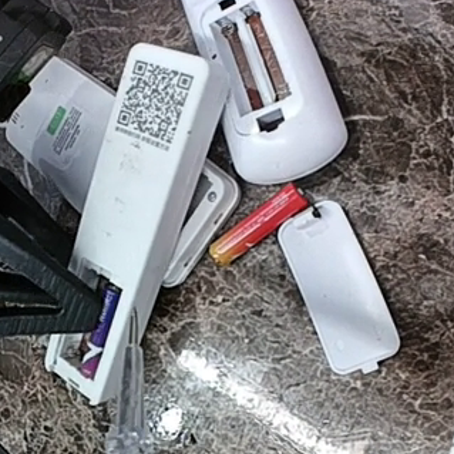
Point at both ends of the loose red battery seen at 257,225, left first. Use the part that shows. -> 213,259 and 301,191
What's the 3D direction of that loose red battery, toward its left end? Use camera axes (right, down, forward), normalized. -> [-0.75, 0.59, 0.31]
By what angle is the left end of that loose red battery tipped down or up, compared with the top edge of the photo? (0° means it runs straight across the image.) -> down by 38 deg
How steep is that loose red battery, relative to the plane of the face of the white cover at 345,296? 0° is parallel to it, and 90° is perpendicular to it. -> 3 deg
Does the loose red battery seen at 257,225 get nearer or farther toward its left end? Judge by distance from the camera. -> farther
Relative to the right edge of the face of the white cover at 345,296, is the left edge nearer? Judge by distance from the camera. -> no
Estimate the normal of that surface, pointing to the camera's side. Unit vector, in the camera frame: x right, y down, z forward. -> [-0.47, -0.06, -0.88]
